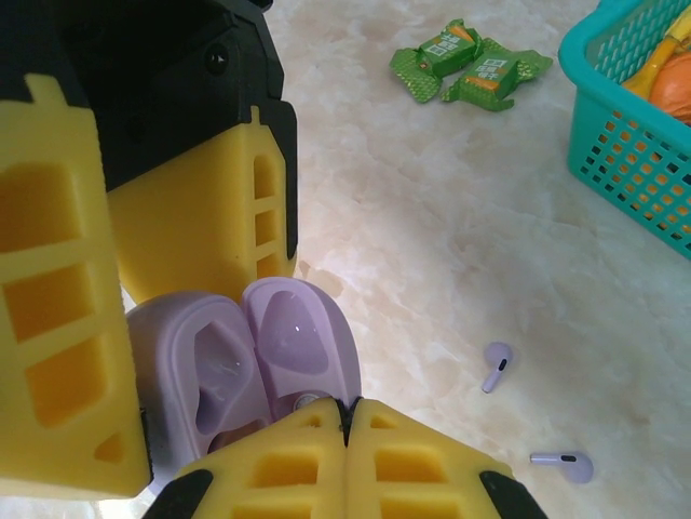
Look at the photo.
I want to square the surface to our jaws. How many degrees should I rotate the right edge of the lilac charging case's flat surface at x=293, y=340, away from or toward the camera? turn it 23 deg away from the camera
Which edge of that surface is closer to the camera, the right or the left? right
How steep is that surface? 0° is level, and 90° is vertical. 33 deg
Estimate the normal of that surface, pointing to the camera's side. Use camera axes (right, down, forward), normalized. x=-0.39, y=0.04, z=-0.92
